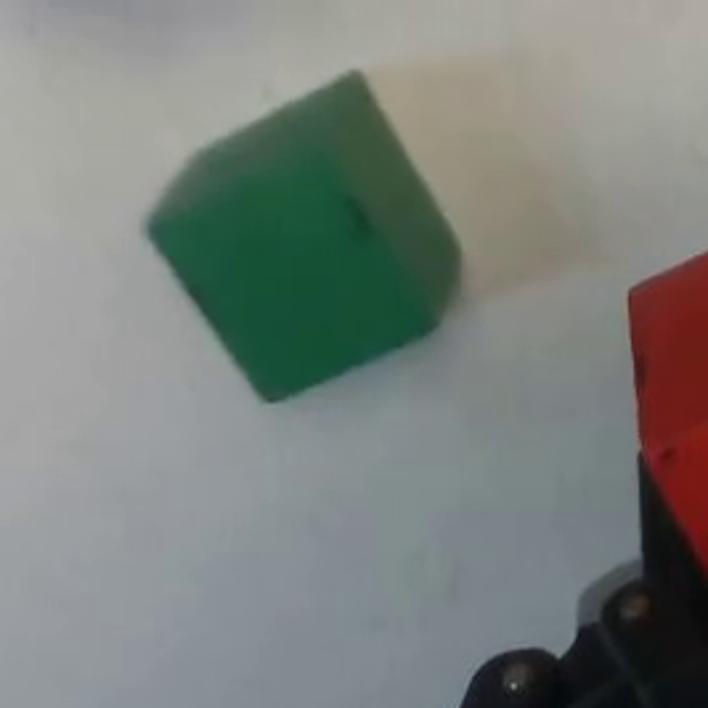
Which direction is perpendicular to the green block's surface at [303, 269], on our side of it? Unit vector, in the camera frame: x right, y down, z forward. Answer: [-0.18, 0.45, -0.87]
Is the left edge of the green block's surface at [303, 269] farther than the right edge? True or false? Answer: True
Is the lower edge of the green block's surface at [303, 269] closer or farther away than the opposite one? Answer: Farther away
